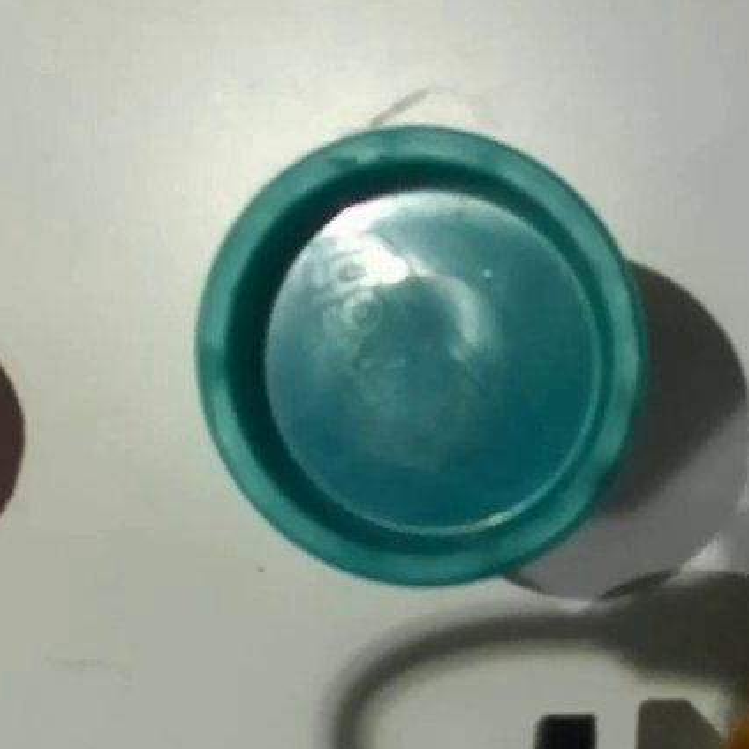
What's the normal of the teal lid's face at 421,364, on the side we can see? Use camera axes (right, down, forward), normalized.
[-0.23, 0.00, -0.97]
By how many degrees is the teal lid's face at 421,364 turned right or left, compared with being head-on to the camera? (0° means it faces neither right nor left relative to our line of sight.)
left by 11°
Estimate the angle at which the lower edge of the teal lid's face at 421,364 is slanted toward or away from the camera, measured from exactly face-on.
toward by 1°
